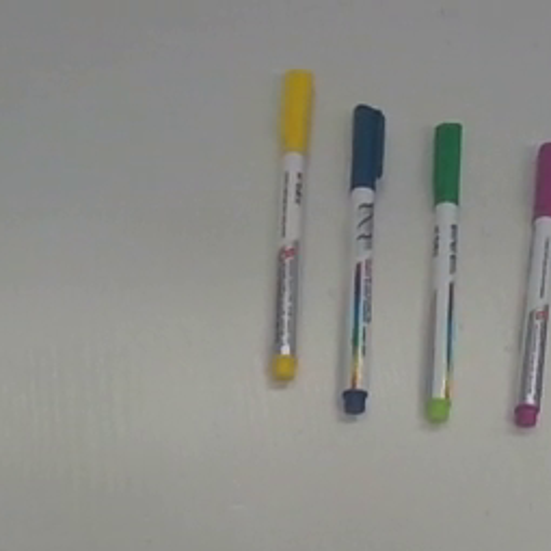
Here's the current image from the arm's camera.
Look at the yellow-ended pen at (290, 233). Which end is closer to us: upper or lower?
the lower end
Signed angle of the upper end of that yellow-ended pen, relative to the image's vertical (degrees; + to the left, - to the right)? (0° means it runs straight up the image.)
-3
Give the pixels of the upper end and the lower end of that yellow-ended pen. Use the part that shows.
(297, 69) and (283, 381)
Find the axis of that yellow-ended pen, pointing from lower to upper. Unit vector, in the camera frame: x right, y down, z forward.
[0.05, -0.90, 0.44]
